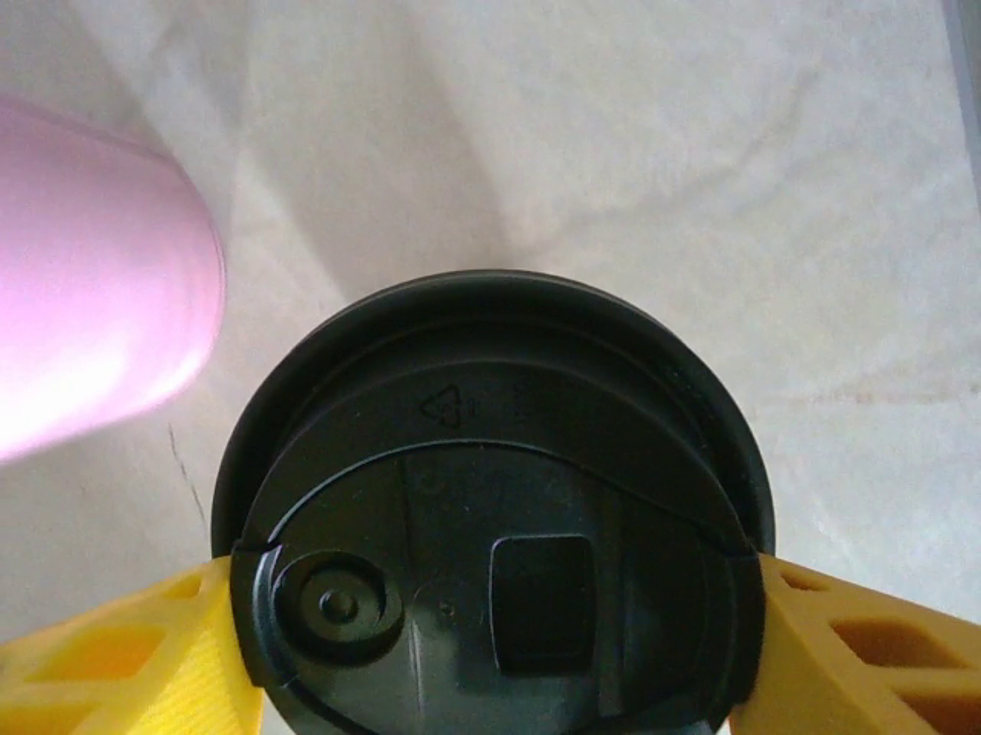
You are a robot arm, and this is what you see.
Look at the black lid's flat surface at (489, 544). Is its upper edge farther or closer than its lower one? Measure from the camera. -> Closer
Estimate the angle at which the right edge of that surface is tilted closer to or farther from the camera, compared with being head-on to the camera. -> 2° closer
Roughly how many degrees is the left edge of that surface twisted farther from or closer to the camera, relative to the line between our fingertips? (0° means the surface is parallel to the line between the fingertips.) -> 2° farther
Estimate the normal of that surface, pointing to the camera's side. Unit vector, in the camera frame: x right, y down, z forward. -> (-0.04, 0.13, -0.99)
